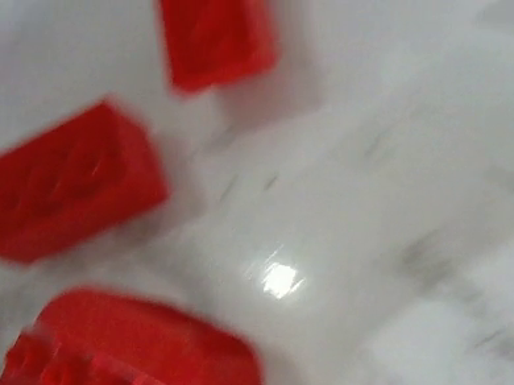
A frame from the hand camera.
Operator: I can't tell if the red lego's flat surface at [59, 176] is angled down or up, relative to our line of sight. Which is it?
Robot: Up.
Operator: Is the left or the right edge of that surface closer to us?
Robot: Right.
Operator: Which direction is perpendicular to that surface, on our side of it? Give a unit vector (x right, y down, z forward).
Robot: (-0.47, -0.22, -0.85)
